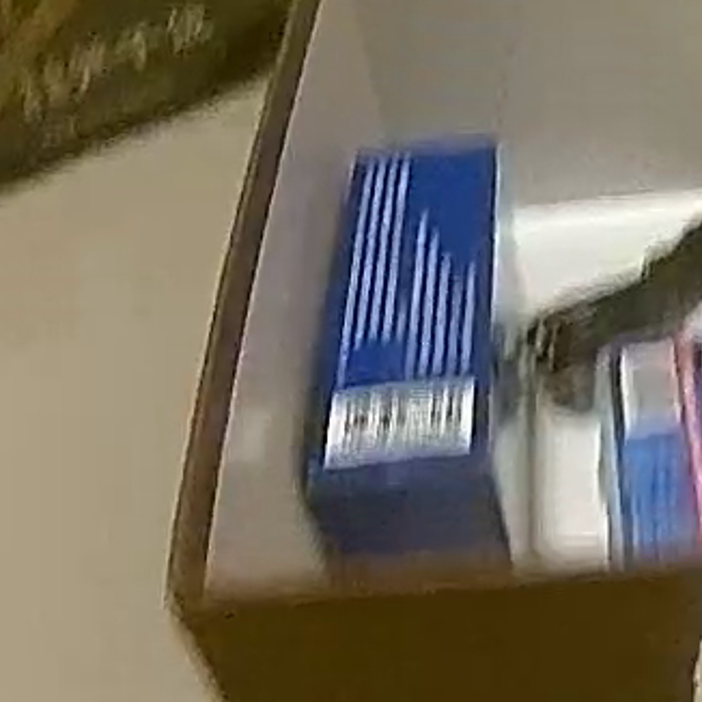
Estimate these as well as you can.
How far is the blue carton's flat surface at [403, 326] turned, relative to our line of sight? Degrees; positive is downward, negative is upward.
-49
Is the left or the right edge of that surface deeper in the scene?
Left
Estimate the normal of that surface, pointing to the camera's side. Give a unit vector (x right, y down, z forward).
(-0.22, -0.73, -0.65)
